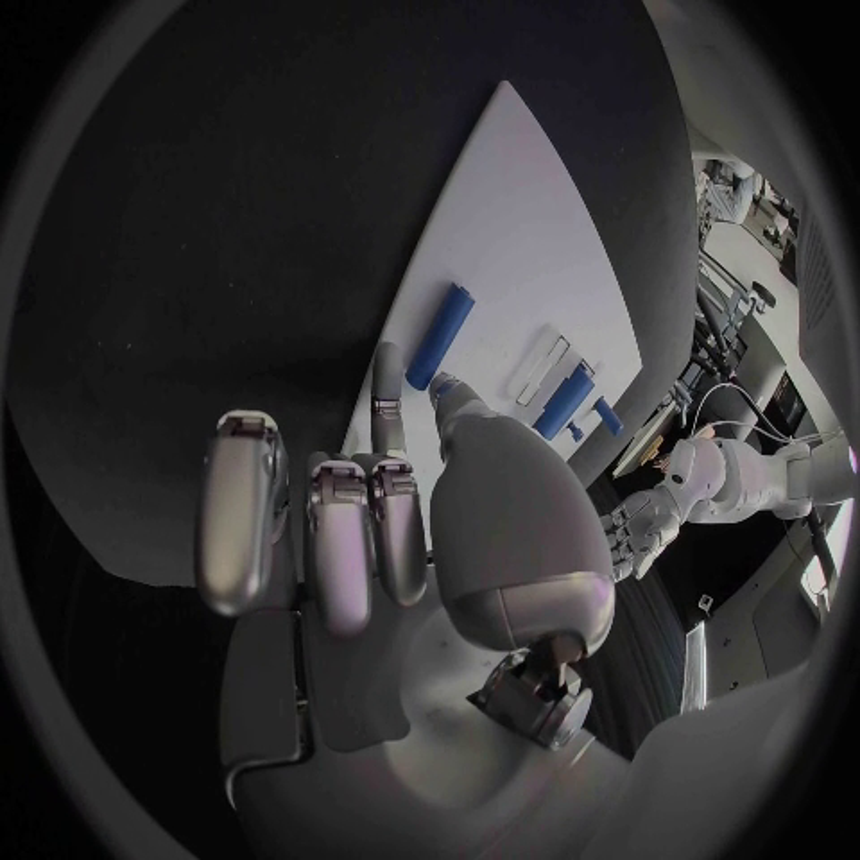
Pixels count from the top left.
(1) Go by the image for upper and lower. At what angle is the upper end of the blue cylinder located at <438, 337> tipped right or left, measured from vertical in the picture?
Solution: Right by 27 degrees
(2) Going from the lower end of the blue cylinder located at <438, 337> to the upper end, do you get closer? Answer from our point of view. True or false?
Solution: True
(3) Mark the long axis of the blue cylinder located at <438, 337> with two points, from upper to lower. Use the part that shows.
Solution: <464, 288> and <414, 386>
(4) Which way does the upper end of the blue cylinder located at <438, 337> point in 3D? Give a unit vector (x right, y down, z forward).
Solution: [0.50, -0.70, -0.51]
